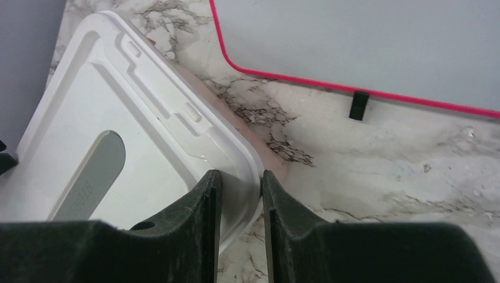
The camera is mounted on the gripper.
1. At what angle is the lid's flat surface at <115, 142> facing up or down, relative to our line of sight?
3° up
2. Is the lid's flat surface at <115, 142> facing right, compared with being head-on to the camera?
no
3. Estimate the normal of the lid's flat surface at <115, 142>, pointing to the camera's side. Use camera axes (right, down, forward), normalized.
x=-0.44, y=-0.04, z=-0.90
